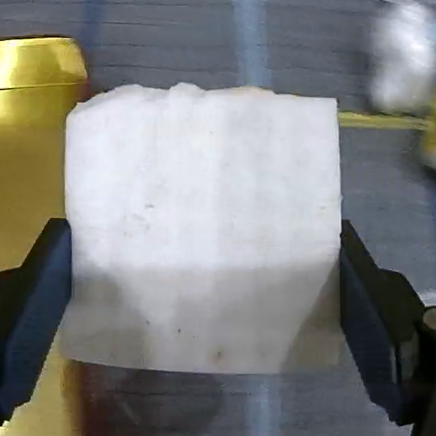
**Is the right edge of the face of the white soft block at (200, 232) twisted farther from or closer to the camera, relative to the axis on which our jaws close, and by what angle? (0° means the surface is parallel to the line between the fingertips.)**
6° closer to the camera.

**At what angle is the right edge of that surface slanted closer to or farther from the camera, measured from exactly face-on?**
5° closer to the camera.

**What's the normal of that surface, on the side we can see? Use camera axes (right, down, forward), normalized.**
[-0.05, -0.01, -1.00]

